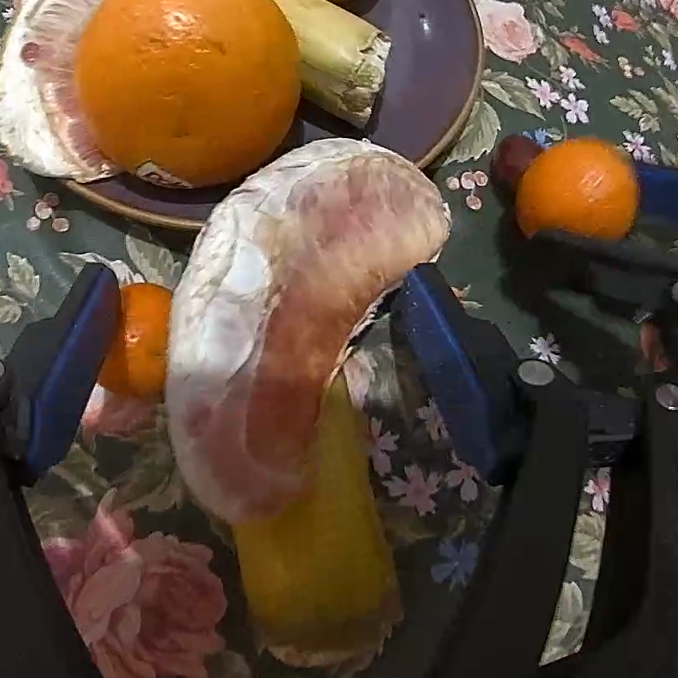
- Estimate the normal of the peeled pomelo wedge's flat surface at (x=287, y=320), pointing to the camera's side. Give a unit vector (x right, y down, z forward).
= [0.59, -0.12, -0.79]
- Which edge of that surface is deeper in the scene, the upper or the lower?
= upper
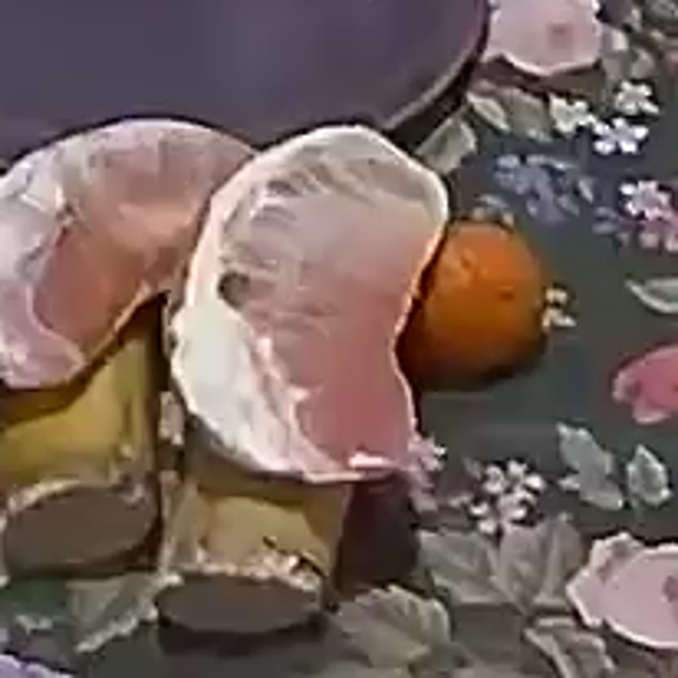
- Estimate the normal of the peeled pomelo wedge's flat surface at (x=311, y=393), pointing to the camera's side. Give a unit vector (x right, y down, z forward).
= [0.33, -0.58, -0.74]
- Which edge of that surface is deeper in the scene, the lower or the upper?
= upper
